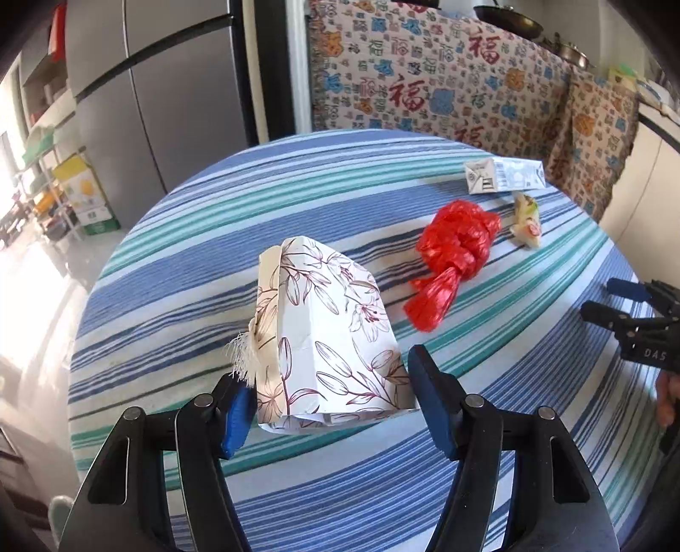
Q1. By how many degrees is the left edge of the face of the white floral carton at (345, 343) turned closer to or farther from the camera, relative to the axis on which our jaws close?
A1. Closer by 35 deg.

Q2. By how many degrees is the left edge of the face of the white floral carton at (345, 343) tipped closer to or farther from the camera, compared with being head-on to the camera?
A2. Closer by 40 deg.

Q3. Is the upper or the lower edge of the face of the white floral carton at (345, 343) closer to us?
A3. Lower.

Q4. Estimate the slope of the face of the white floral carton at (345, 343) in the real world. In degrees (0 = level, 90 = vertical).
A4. 36 deg.

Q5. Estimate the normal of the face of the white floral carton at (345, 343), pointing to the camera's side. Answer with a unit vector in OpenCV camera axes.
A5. x=0.59, y=-0.52, z=-0.62

